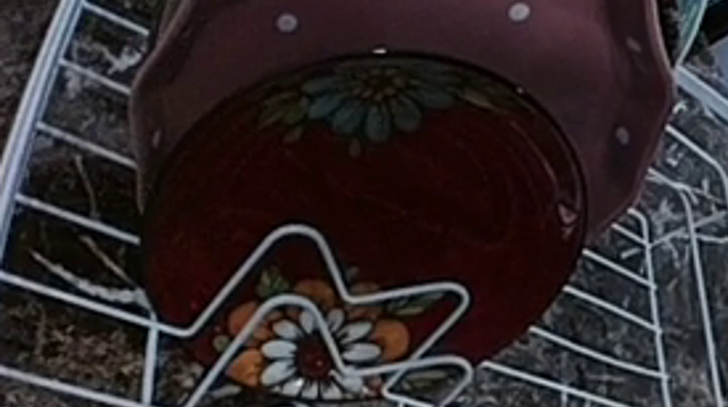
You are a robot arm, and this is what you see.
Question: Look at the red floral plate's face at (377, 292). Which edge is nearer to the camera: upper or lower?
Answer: the upper edge

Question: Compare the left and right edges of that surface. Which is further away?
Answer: the right edge

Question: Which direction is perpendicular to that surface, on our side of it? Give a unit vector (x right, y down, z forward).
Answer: [0.11, 0.54, -0.83]

